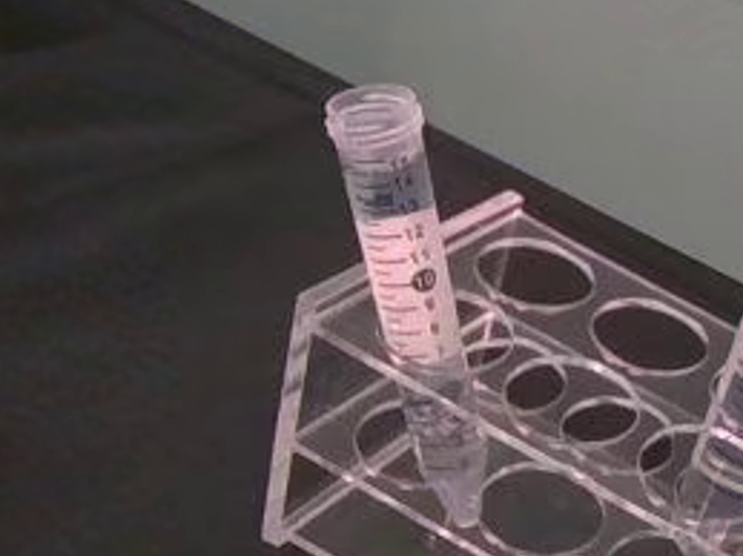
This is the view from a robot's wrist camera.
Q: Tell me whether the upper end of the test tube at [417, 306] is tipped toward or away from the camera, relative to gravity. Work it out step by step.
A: Ends: upper [363, 86]; lower [473, 524]
Axis, lower to upper (right, down, forward): [-0.21, -0.79, -0.57]
Up: [0.00, -0.68, -0.74]
Result: away
